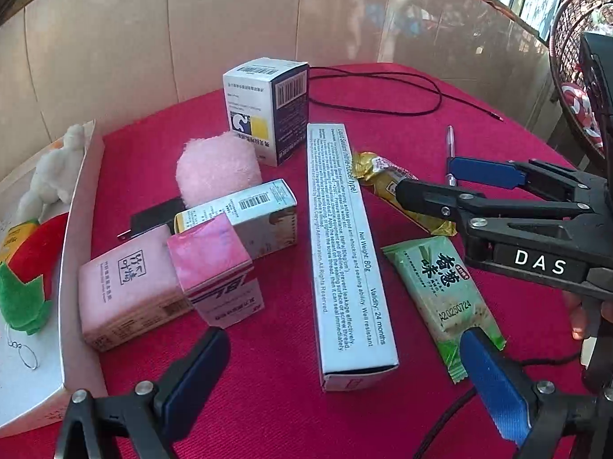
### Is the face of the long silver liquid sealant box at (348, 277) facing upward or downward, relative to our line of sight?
Up

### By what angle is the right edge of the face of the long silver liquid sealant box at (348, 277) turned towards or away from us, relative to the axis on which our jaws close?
5° away

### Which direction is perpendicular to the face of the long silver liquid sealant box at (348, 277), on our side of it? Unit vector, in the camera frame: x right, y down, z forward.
x=-0.01, y=-0.64, z=-0.77

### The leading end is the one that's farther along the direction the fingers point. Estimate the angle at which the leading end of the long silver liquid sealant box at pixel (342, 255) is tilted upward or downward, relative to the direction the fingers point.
39° up

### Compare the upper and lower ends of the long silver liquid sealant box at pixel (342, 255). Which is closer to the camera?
Lower

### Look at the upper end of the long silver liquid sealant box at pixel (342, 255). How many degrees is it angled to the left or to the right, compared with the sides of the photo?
9° left

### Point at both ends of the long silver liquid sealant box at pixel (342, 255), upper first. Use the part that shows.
(322, 122) and (363, 388)

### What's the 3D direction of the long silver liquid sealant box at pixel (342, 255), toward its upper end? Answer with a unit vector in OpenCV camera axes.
x=-0.05, y=-0.77, z=0.64

